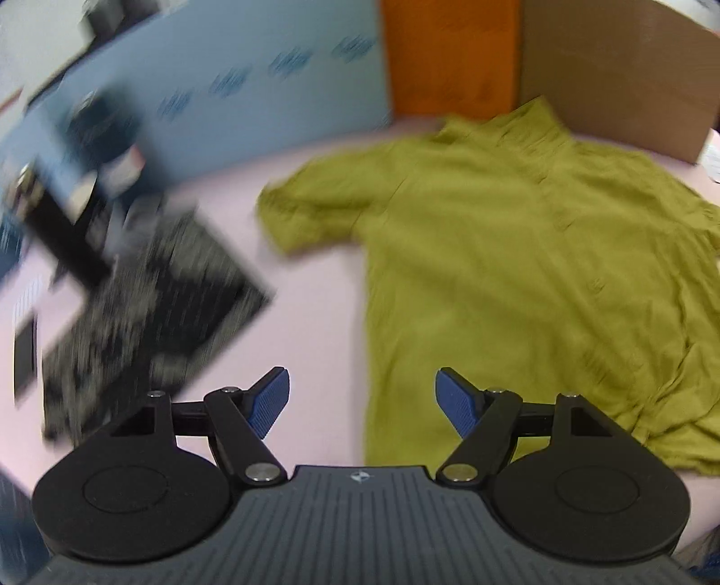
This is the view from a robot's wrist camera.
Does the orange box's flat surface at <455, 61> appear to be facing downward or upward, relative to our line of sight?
down
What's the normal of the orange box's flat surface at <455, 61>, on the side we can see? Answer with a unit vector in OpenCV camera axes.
x=-0.19, y=0.83, z=-0.53
